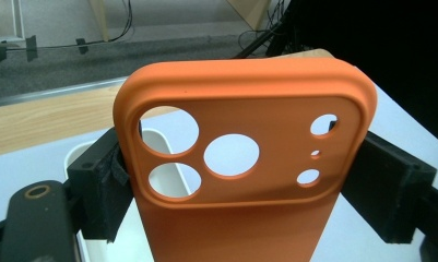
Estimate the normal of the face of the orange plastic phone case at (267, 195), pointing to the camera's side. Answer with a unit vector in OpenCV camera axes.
x=0.08, y=0.49, z=-0.87
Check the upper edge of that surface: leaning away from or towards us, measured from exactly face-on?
Towards us.
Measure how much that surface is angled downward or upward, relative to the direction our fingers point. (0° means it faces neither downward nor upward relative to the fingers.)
12 deg downward.
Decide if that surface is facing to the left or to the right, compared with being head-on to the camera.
To the right.
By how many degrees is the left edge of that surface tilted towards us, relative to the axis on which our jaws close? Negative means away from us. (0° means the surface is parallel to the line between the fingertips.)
3
